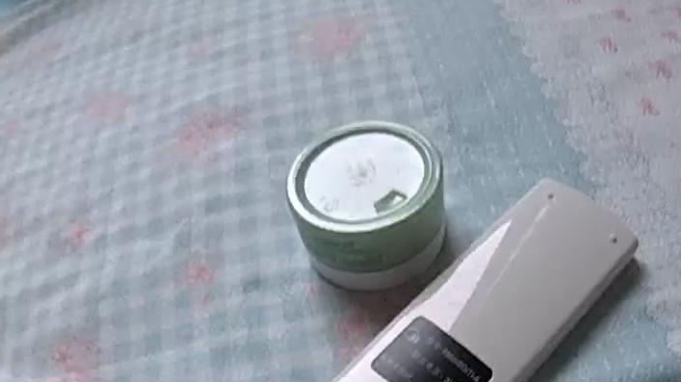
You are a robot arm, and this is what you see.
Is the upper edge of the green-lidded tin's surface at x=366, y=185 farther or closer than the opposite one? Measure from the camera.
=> Farther.
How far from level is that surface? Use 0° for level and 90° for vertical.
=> 3°.
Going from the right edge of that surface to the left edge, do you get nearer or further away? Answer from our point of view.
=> Further away.
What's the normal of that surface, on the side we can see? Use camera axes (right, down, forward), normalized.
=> [-0.18, -0.68, -0.71]
